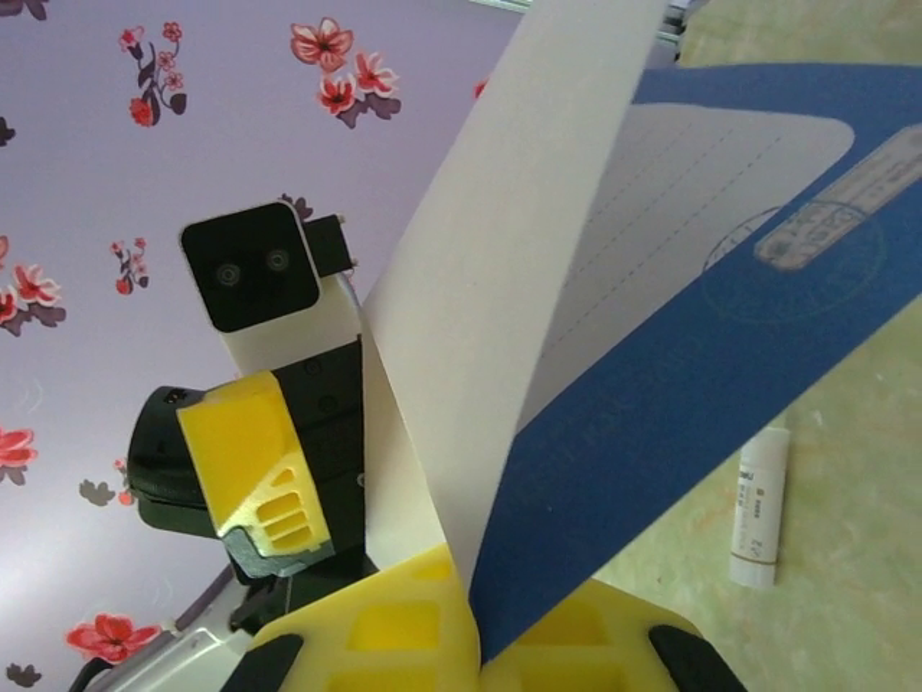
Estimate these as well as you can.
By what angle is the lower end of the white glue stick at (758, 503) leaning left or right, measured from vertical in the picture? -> left by 5 deg
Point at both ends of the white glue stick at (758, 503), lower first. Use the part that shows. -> (752, 587) and (765, 422)
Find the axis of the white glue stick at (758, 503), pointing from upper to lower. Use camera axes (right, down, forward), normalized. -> [-0.13, 0.99, -0.10]
